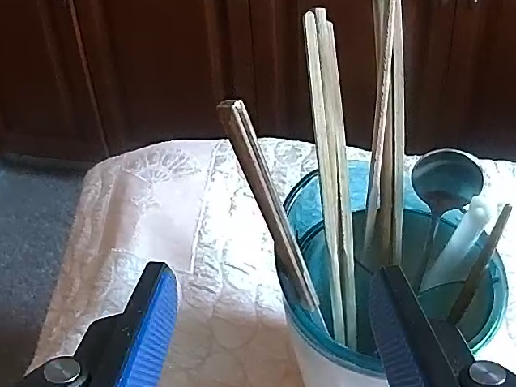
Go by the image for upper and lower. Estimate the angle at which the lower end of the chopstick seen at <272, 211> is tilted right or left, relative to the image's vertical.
right by 22°

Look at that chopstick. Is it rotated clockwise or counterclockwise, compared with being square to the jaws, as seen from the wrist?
counterclockwise

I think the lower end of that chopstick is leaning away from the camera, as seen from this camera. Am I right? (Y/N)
Y

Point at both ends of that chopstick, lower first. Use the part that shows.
<318, 321> and <226, 100>

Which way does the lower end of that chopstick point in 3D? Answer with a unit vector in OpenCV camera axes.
(0.34, 0.81, 0.48)

